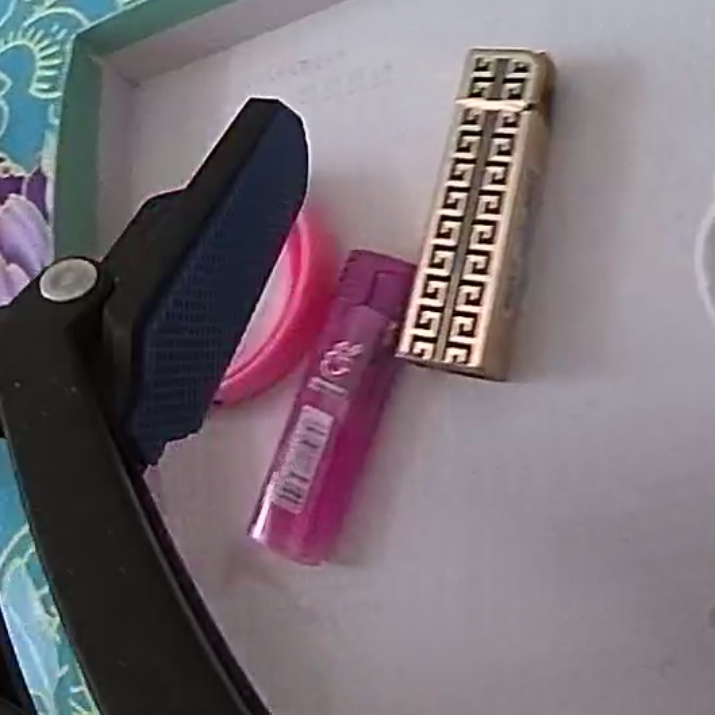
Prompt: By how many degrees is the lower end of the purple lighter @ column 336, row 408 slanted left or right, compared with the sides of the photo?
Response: left by 18°

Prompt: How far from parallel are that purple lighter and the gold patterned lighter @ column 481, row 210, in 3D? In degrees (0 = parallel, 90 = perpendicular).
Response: 7°

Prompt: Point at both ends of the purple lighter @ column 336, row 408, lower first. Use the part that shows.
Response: column 289, row 560 and column 386, row 253

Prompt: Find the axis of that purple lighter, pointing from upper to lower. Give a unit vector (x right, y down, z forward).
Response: (-0.32, 0.95, 0.00)

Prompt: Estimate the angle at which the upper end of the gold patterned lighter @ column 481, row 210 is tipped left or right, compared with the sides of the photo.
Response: right by 11°

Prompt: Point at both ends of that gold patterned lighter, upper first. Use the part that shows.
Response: column 513, row 45 and column 451, row 374

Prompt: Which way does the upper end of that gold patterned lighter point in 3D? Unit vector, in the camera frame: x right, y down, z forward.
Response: (0.22, -0.97, 0.07)

